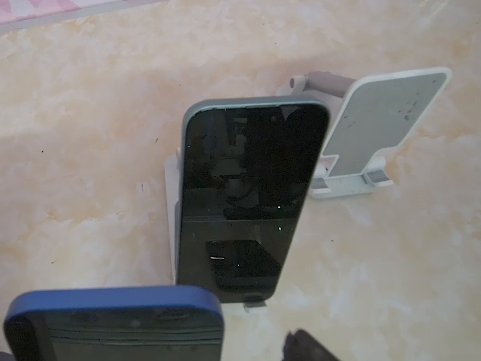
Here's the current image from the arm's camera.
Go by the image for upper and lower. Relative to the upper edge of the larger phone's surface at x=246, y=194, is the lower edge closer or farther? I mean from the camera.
Farther
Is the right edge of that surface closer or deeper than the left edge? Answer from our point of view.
Deeper
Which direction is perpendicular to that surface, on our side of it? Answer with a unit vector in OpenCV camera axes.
[0.25, 0.60, -0.76]
